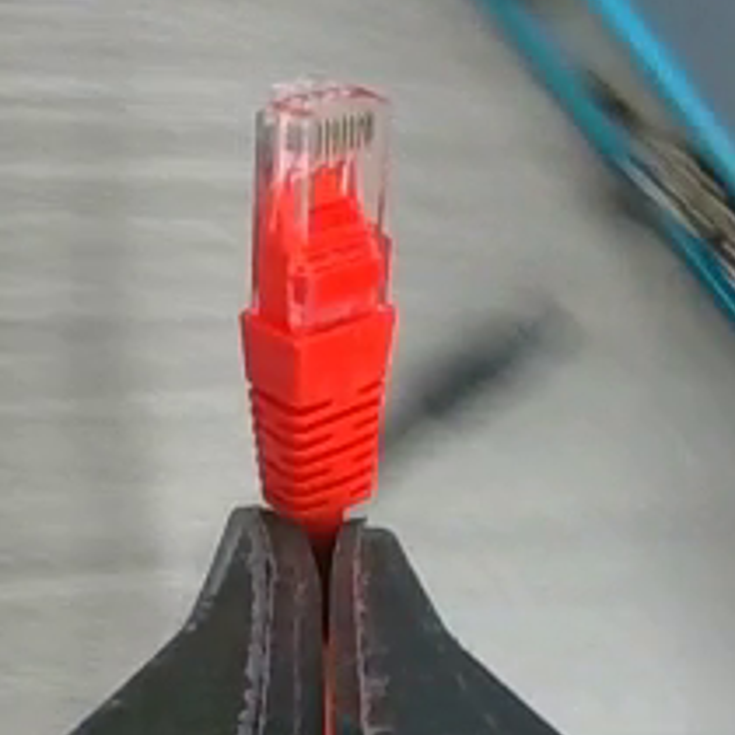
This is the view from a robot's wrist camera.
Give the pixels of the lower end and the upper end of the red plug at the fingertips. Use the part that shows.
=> (x=314, y=547) and (x=318, y=86)
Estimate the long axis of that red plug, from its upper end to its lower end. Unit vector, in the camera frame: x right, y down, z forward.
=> x=-0.02, y=0.93, z=0.36
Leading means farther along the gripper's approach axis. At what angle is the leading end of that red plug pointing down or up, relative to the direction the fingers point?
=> 61 degrees up.
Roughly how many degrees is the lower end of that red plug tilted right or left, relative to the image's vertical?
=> 1 degree left.
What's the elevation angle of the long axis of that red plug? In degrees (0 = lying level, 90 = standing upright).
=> 30 degrees.
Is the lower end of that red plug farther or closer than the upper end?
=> Farther.
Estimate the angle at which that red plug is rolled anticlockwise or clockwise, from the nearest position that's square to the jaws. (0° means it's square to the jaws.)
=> 1 degree clockwise.
